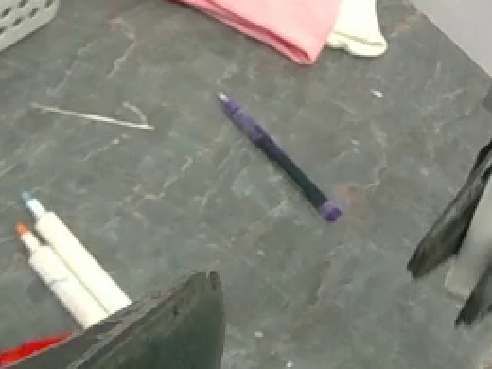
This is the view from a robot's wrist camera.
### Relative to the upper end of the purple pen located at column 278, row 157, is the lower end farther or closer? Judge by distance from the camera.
Closer.

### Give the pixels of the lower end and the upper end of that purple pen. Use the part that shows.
column 338, row 218 and column 217, row 94

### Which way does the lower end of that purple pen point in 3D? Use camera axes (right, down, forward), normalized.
x=0.64, y=0.69, z=-0.35

